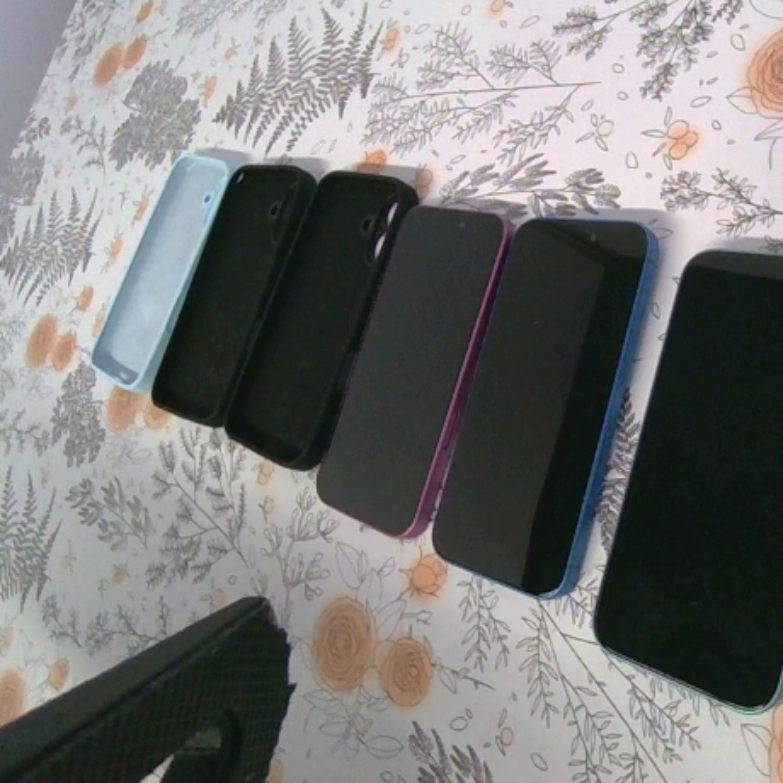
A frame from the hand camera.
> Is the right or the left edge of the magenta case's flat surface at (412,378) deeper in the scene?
left
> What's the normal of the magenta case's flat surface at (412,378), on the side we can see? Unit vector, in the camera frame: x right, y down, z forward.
(-0.75, -0.21, -0.63)
